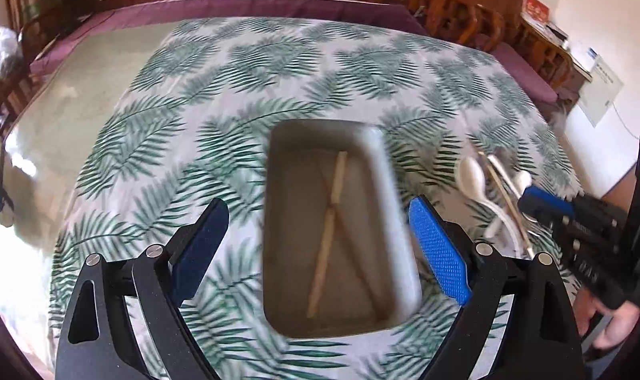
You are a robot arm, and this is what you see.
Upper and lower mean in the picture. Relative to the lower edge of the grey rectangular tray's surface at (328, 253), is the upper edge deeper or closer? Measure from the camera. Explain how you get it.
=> Normal (right, down, forward): [0.13, -0.47, -0.87]
Result: Deeper
